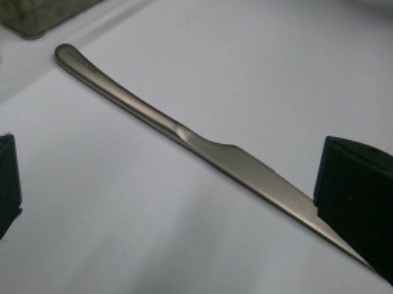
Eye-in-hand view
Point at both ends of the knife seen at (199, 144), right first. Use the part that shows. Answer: (384, 258) and (52, 53)
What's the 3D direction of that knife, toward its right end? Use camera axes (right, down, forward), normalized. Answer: [0.84, 0.53, -0.09]
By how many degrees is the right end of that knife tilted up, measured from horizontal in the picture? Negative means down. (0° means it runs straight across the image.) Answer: -32
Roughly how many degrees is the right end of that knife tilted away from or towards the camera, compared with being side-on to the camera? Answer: 7 degrees towards the camera.
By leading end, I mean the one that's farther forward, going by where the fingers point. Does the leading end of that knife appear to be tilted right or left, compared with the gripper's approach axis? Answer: Left.
